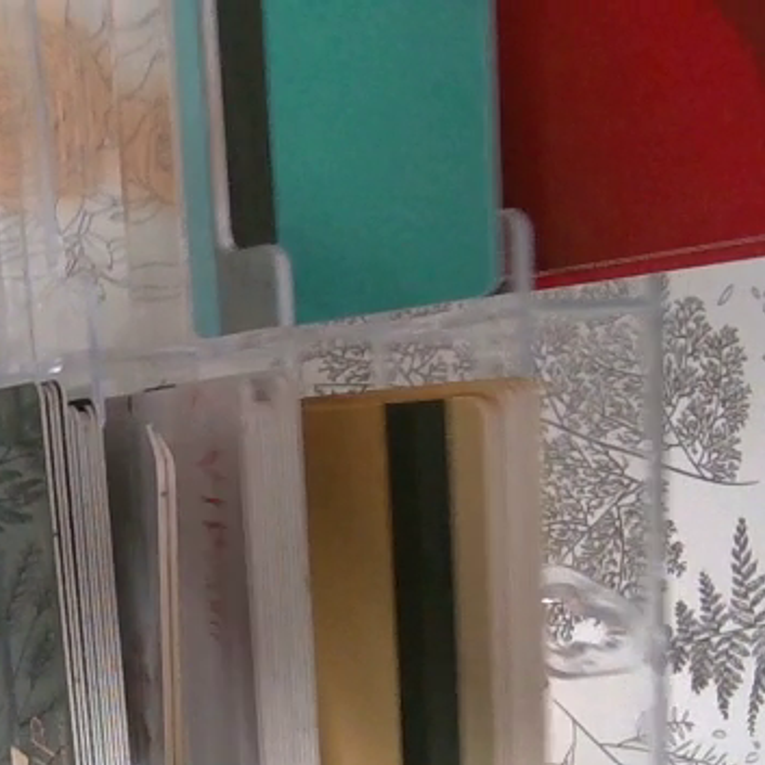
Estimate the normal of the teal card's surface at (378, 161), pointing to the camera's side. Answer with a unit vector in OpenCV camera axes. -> (-0.49, 0.01, -0.87)
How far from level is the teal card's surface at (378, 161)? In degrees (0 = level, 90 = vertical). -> 61 deg
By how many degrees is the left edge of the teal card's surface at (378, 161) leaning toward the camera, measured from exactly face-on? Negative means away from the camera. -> -31
